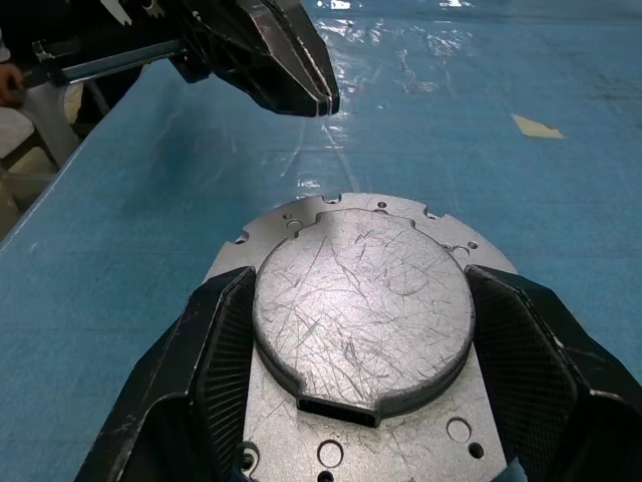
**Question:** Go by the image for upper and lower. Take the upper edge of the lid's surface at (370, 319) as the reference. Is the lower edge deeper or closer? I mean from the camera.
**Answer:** Closer.

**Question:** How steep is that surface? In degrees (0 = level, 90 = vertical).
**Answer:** 2°.

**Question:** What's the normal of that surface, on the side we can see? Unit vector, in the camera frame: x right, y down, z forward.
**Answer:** x=0.02, y=-0.68, z=-0.73

